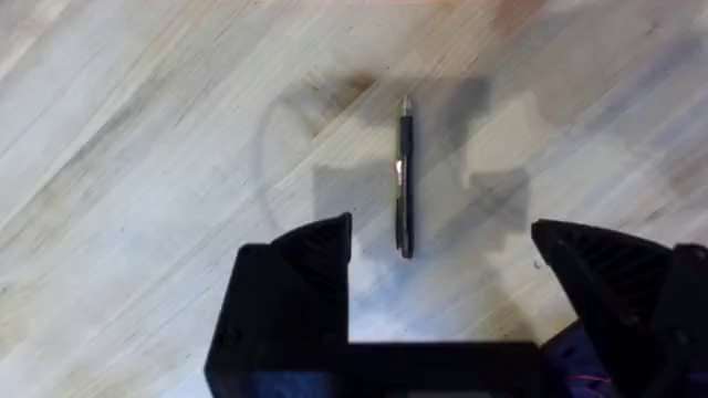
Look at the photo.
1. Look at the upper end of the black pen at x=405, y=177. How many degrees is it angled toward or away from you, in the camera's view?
5° toward
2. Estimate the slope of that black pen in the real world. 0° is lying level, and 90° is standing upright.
1°
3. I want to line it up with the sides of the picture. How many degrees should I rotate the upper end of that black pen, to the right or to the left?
0°
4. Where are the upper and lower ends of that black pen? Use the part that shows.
x=405, y=95 and x=404, y=258
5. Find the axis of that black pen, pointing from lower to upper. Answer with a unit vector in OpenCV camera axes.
[-0.01, -0.99, -0.13]
